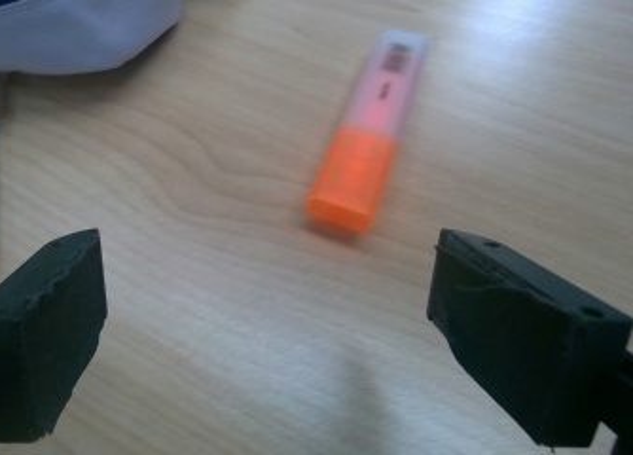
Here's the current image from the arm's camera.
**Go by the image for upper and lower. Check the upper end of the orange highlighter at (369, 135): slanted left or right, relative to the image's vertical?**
Right.

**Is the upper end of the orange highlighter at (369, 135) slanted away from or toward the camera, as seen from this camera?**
Away.

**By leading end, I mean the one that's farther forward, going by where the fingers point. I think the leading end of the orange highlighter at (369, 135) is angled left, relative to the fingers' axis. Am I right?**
No.

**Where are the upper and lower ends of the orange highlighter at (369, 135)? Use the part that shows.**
(410, 33) and (333, 224)

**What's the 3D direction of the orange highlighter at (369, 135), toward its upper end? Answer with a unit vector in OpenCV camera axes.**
[0.32, -0.75, 0.57]

